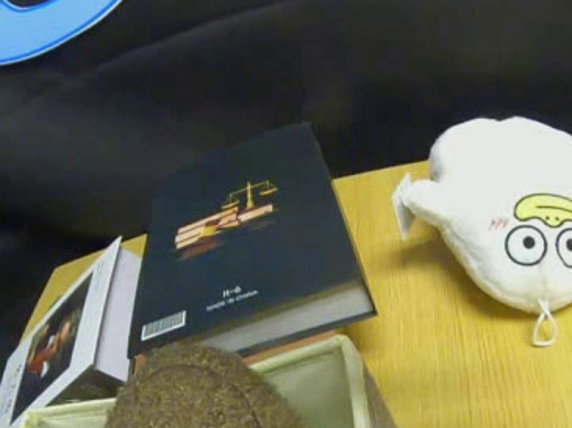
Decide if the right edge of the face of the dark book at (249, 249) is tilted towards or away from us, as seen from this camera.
Towards us.
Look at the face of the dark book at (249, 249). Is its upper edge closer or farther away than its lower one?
Farther away.
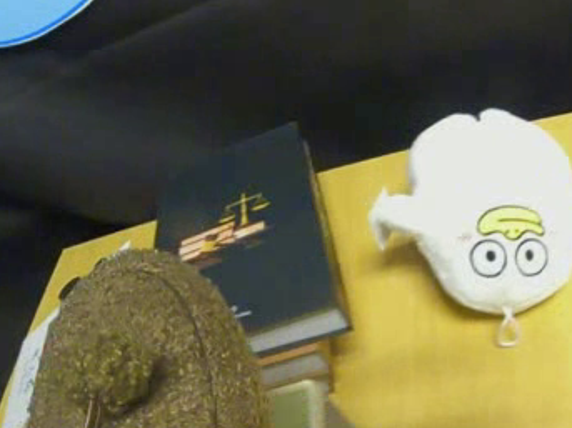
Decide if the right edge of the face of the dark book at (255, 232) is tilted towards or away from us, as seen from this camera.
Towards us.
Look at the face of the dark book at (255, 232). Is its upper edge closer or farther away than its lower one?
Farther away.
